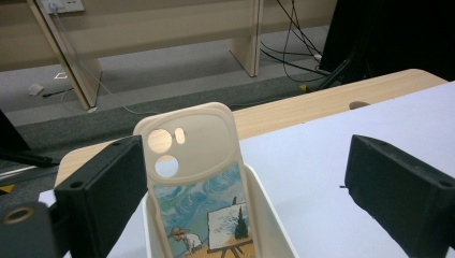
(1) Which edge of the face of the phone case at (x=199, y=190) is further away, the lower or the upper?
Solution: Lower.
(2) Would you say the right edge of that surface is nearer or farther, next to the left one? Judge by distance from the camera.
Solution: Farther.
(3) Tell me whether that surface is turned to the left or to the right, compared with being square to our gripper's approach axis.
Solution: Right.
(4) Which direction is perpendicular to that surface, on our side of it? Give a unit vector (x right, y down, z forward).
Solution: [0.27, 0.16, -0.95]
